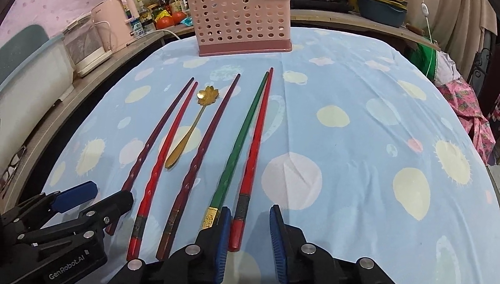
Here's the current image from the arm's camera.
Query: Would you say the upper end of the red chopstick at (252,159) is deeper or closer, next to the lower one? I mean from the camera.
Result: Deeper
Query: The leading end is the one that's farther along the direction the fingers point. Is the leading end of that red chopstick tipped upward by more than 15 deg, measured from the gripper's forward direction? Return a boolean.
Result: True
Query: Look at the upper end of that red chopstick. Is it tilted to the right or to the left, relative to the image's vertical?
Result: Right
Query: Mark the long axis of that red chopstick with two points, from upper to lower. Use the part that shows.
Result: (271,67) and (232,251)
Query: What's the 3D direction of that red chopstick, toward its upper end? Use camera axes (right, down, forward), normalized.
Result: [0.17, -0.72, 0.68]
